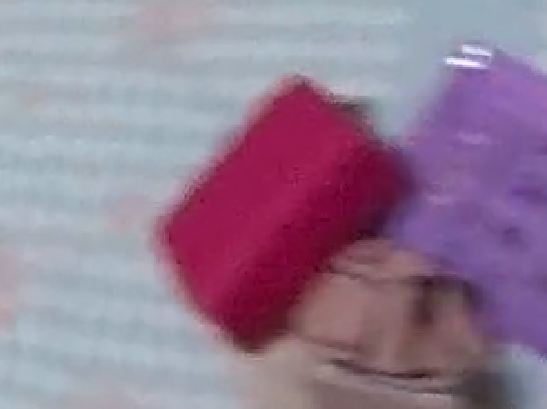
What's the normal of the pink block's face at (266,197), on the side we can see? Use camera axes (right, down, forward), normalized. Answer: (-0.44, -0.38, -0.81)
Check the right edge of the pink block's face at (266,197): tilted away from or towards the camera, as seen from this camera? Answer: Towards the camera
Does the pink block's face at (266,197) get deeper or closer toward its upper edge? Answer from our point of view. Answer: Deeper
